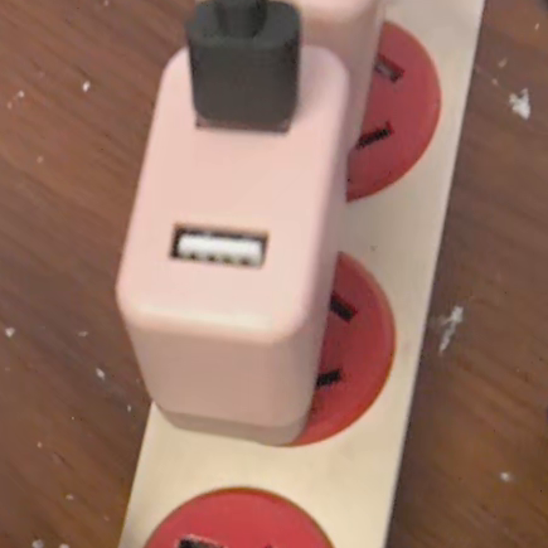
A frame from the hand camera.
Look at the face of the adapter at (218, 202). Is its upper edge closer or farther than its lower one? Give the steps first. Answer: Normal (right, down, forward): (-0.05, -0.39, -0.92)
Result: Farther.
